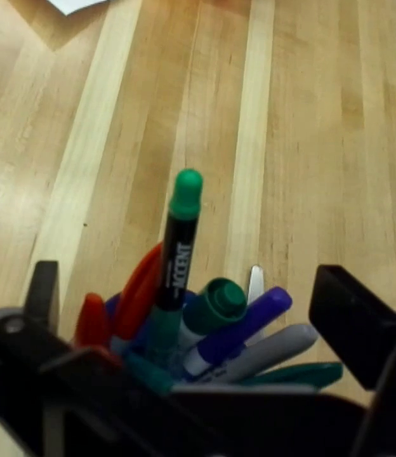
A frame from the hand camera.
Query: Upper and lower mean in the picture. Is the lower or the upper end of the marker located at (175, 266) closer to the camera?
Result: upper
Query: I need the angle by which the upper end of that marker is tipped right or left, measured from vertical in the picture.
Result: right by 10 deg
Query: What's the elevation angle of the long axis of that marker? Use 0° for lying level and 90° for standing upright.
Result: 54 deg
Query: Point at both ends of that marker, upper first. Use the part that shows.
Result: (192, 169) and (157, 365)
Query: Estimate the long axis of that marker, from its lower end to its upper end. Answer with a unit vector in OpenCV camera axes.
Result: x=0.16, y=-0.82, z=-0.55
